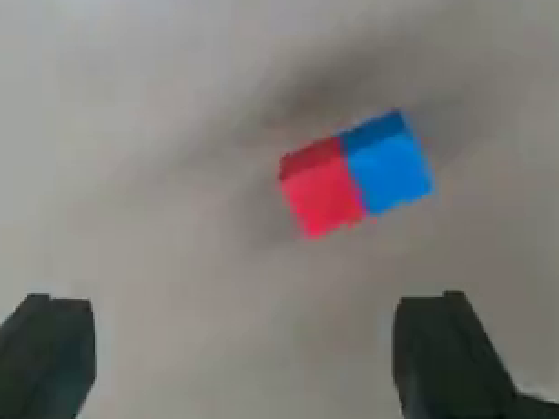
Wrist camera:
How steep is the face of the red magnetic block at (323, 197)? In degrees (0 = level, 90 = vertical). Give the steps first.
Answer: Normal (right, down, forward): x=-0.01, y=0.39, z=-0.92
Up: x=0.00, y=0.42, z=-0.91
Result: 2°.
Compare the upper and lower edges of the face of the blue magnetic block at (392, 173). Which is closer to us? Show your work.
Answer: Normal (right, down, forward): x=-0.01, y=0.40, z=-0.92
Result: The upper edge.
